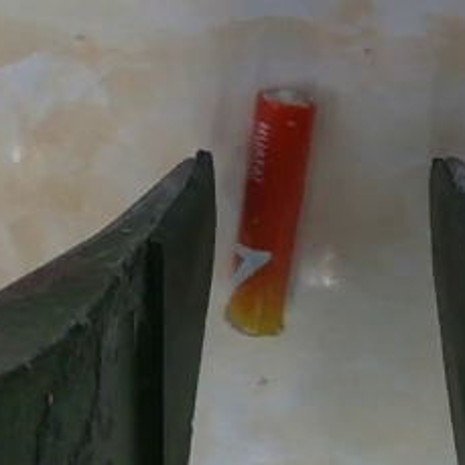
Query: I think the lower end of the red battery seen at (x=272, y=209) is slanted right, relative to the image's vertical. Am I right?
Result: No
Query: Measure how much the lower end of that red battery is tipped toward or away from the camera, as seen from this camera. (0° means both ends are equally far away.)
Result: Away from the camera by 20°
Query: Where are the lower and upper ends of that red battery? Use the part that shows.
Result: (x=252, y=334) and (x=290, y=89)
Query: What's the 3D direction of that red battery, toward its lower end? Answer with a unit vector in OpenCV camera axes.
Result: (-0.13, 0.92, 0.37)
